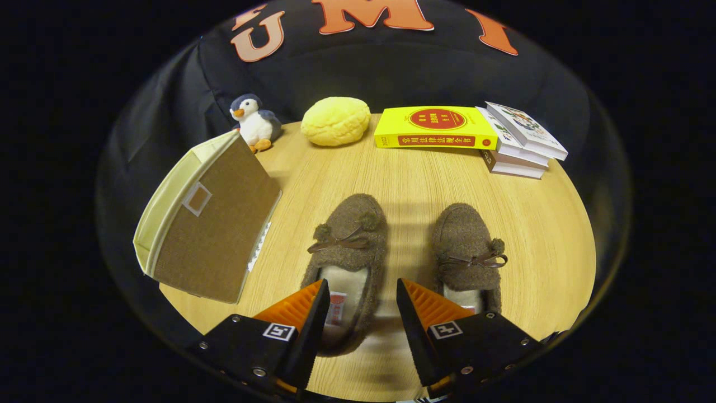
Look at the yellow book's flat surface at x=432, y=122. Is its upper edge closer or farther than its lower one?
Farther.
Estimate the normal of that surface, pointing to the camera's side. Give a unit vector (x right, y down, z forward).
x=-0.29, y=-0.58, z=-0.76
